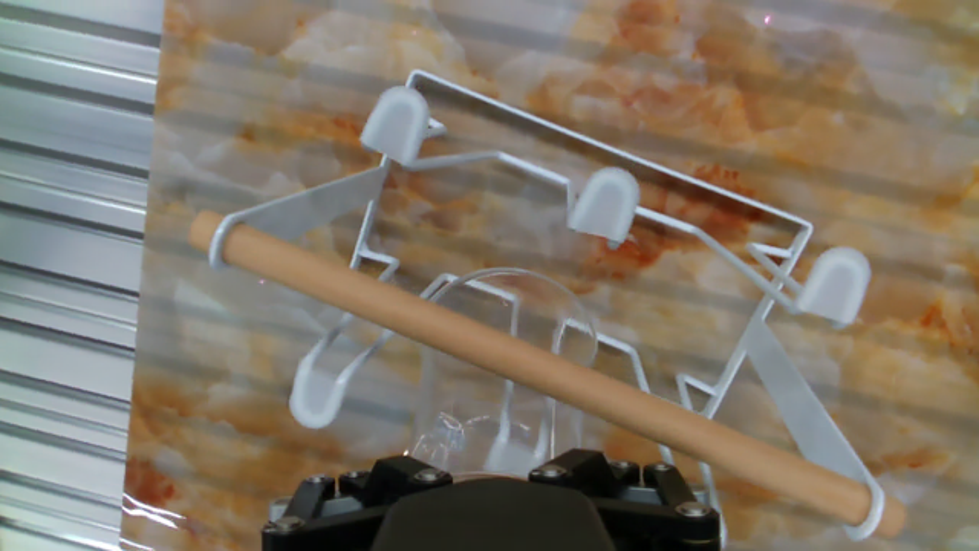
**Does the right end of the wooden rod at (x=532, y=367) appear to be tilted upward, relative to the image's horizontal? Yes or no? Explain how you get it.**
Ends: right (x=869, y=508); left (x=226, y=239)
Result: No

